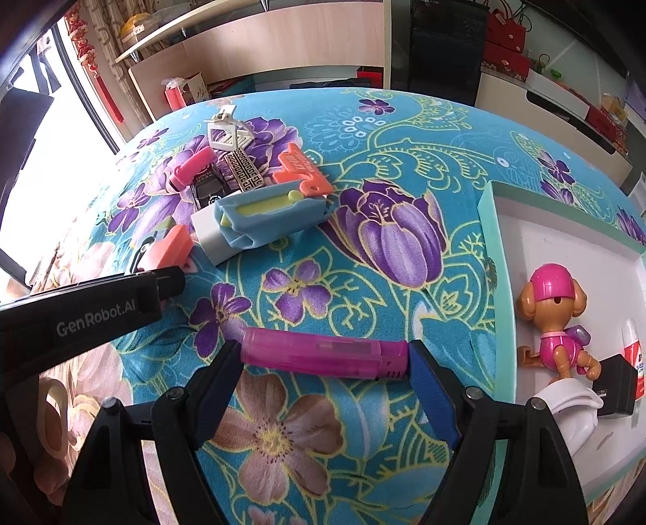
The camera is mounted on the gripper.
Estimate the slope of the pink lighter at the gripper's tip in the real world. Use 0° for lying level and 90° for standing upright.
5°.
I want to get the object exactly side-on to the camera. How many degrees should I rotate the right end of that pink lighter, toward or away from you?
0°.
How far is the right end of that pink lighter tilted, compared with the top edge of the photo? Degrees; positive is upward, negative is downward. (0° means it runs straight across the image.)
-7
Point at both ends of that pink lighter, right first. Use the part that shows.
<408, 363> and <241, 344>
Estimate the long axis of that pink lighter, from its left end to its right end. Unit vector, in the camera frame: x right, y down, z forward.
[0.99, 0.10, -0.05]
